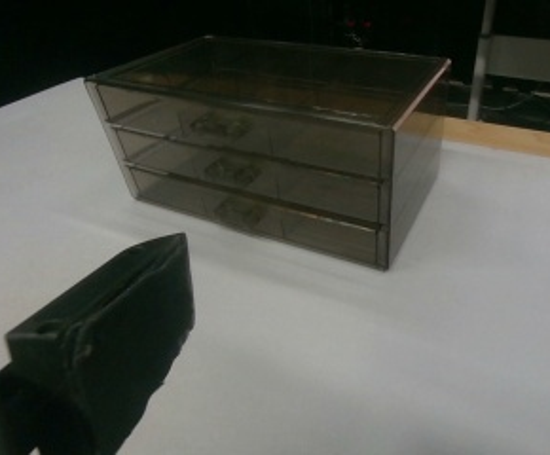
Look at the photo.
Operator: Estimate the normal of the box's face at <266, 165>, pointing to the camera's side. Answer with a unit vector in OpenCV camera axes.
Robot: x=-0.53, y=0.55, z=-0.65
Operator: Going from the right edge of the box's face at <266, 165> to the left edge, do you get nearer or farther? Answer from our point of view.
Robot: Farther
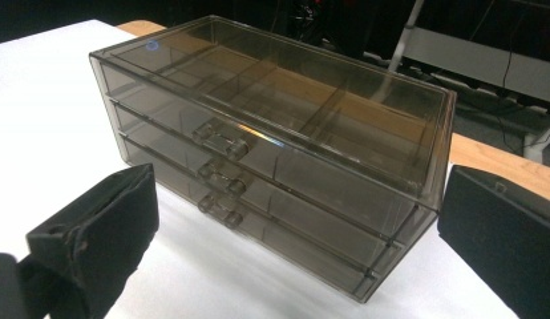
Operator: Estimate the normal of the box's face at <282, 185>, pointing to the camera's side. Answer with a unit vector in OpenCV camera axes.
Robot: x=-0.49, y=0.52, z=-0.70
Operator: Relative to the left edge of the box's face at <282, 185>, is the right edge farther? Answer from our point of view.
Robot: No
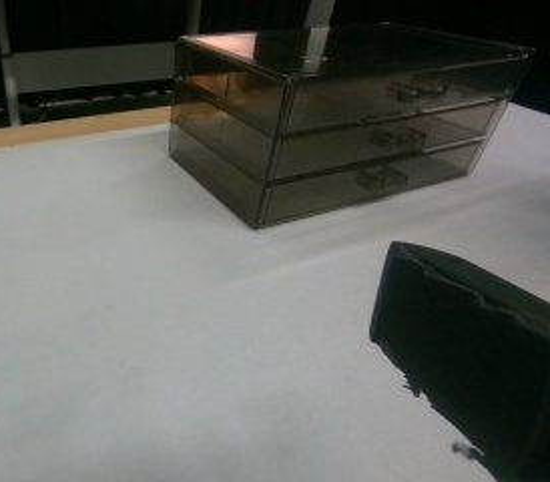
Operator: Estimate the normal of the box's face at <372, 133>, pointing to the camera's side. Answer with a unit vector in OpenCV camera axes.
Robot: x=0.62, y=0.52, z=-0.59
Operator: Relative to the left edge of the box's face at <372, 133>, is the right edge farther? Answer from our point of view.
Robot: Yes
